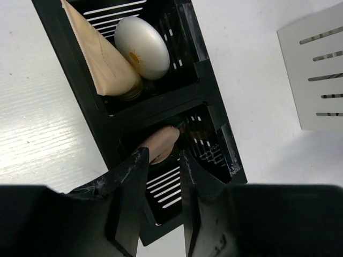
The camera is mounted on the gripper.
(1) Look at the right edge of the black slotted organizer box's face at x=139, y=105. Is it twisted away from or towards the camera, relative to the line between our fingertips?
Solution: away
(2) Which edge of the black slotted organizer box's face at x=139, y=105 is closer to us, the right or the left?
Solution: left
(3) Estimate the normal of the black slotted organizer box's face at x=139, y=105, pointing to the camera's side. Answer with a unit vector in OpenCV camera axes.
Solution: [0.36, 0.06, -0.93]
